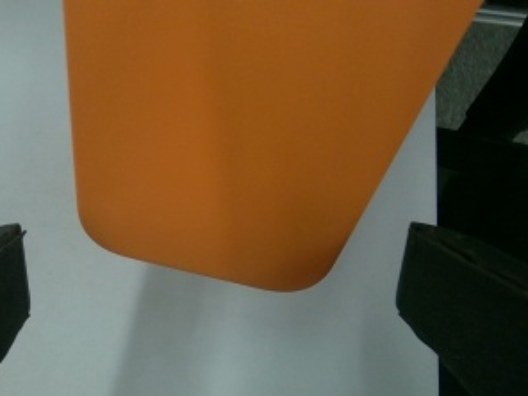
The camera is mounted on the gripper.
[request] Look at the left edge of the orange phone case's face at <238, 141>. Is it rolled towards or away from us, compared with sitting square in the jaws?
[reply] Away
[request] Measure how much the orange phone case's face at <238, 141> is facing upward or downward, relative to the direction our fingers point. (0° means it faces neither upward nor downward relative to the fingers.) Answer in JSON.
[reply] {"direction": "down", "degrees": 21}
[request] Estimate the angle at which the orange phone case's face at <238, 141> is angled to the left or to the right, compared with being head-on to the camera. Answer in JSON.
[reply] {"direction": "left", "degrees": 6}
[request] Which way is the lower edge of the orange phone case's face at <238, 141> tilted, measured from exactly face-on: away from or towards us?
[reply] Away
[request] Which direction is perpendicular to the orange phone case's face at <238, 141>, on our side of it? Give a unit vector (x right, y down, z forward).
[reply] x=-0.04, y=0.58, z=-0.81
